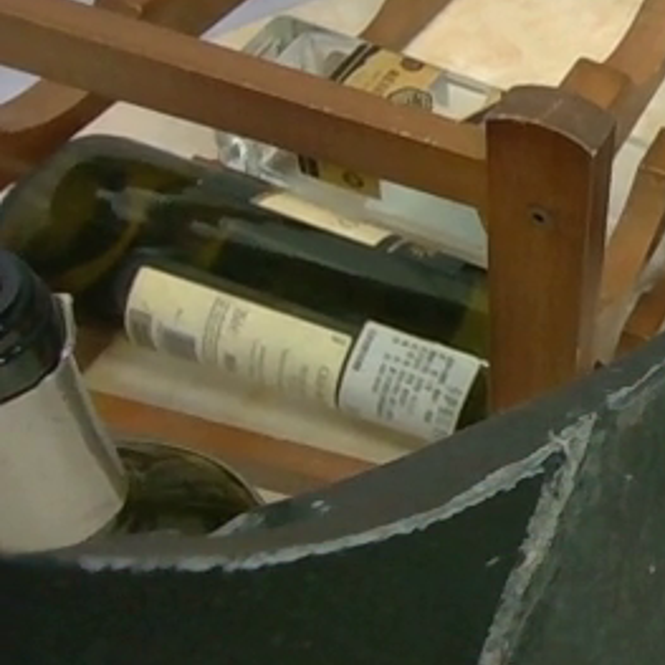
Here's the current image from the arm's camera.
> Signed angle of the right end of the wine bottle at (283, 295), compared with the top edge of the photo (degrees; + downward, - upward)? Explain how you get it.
Ends: right (502, 384); left (11, 186)
Result: 22
